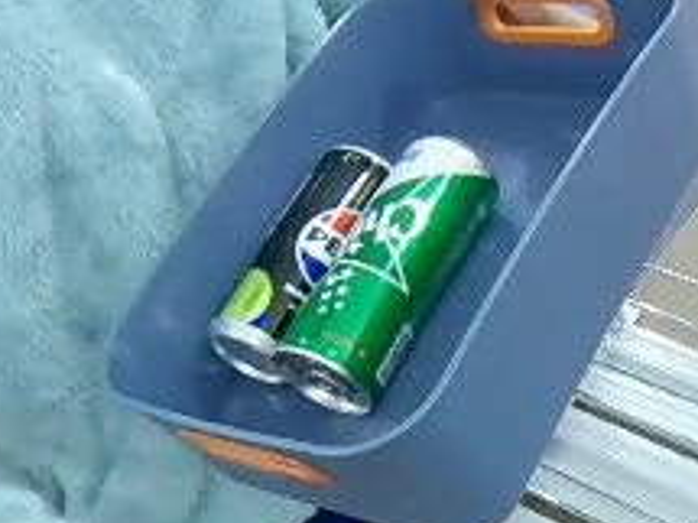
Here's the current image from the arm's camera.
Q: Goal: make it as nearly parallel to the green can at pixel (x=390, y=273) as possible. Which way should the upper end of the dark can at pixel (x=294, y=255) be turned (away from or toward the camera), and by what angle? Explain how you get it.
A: Ends: upper (x=366, y=150); lower (x=226, y=363)
Axis, lower to upper (right, down, forward): [0.49, -0.79, 0.37]
Other ends: upper (x=467, y=146); lower (x=318, y=402)
Other axis, lower to upper: [0.46, -0.80, 0.37]
Result: Turn it 1 degree away from the camera
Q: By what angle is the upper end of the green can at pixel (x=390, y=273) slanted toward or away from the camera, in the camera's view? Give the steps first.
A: Ends: upper (x=467, y=146); lower (x=318, y=402)
Axis, lower to upper (right, down, forward): [0.46, -0.80, 0.37]
Result: 23 degrees away
